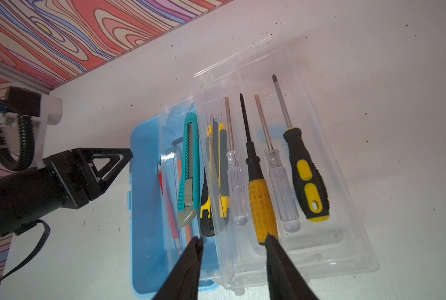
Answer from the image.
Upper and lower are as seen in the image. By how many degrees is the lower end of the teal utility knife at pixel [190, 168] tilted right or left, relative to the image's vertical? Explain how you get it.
Ends: lower [187, 227]; upper [192, 112]
Result: Left by 2°

